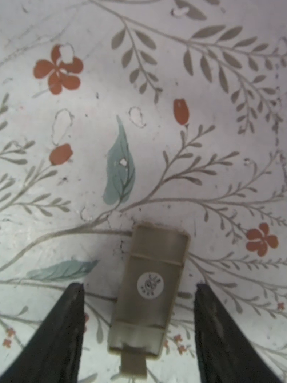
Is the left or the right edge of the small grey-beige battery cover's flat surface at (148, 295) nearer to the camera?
left

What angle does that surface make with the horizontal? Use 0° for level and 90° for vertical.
1 degree

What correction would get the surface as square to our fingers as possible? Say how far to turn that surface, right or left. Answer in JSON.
{"turn": "left", "degrees": 4}

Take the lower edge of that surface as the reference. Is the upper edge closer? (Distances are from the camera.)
yes

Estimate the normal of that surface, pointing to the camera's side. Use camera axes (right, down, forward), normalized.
x=0.10, y=0.27, z=-0.96

